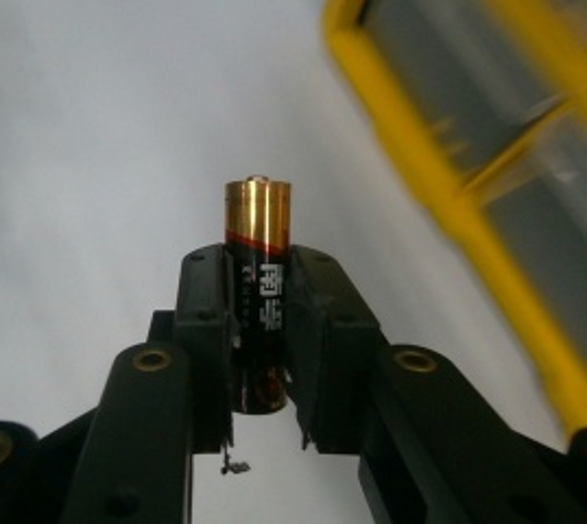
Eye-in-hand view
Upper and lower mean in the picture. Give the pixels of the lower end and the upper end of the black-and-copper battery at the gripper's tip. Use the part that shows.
x=259, y=413 and x=256, y=177
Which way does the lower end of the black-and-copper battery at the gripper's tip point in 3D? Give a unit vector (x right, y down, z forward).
(0.01, 1.00, 0.03)
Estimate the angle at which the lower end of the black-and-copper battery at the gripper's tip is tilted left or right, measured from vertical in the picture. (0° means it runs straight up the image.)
1 deg right.
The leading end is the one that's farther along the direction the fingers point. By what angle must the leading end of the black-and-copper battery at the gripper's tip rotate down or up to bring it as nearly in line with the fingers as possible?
Turn it 74 deg down.
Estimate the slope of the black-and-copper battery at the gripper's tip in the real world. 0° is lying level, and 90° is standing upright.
18 deg.
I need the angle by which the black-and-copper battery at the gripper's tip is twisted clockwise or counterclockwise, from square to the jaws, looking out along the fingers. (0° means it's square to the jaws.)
1 deg counterclockwise.
